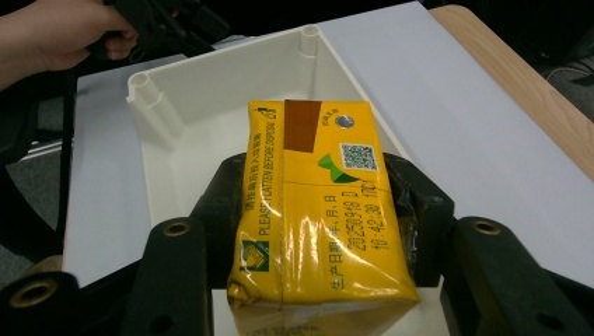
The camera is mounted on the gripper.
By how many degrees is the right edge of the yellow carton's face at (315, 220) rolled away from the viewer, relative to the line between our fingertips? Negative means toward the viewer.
1
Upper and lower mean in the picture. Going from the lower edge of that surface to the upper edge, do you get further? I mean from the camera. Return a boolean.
true
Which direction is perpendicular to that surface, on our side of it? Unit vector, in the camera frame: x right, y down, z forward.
x=0.03, y=-0.54, z=-0.84
